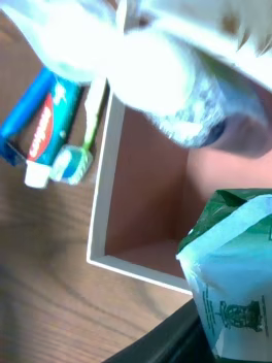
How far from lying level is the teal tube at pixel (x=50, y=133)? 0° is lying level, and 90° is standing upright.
4°.

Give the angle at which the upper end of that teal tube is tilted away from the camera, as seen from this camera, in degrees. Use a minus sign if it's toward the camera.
-6

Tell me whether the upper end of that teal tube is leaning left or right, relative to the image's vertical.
Right.

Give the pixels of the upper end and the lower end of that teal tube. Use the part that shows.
(x=69, y=81) and (x=31, y=186)

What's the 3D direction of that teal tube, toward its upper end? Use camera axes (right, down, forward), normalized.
x=0.30, y=-0.94, z=-0.16

